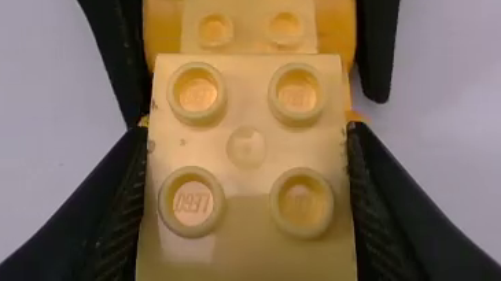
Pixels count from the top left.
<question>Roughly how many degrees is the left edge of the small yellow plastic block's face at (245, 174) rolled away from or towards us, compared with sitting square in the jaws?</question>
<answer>2° away from us</answer>
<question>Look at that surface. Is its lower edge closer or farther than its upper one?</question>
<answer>Closer</answer>
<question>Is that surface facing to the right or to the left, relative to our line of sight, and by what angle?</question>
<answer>2° to the left</answer>
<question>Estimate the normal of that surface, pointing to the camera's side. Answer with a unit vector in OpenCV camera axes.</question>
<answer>[-0.03, -0.21, -0.98]</answer>
